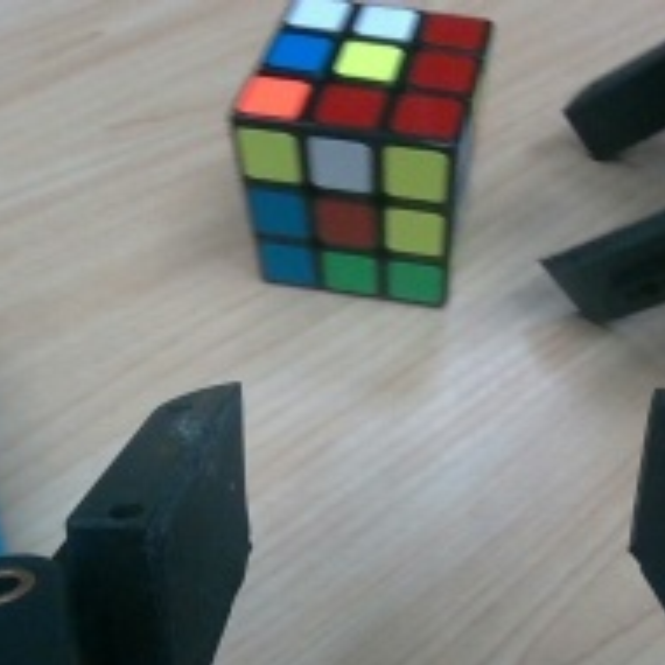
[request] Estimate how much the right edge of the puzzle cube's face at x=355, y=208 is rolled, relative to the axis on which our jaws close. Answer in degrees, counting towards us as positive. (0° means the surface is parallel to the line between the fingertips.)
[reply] 12
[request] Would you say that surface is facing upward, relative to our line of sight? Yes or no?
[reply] no
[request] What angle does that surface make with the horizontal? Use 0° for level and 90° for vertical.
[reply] 89°
